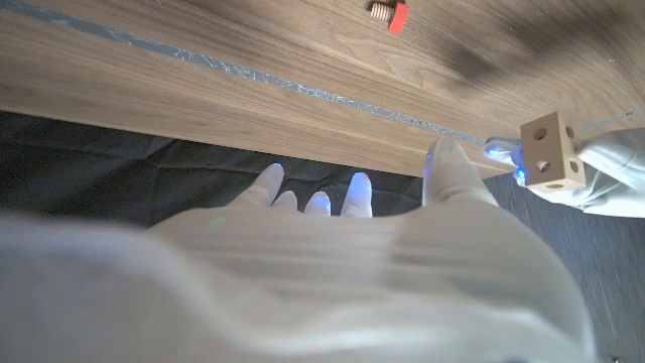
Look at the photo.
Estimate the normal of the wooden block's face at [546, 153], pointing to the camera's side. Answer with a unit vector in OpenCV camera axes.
x=-0.93, y=-0.16, z=-0.34
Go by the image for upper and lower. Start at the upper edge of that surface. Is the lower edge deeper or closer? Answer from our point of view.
closer
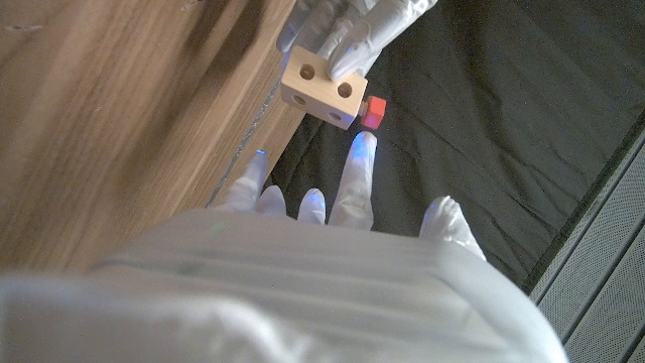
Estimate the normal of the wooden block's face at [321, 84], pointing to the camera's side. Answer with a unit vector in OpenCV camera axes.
x=0.10, y=-0.05, z=-0.99
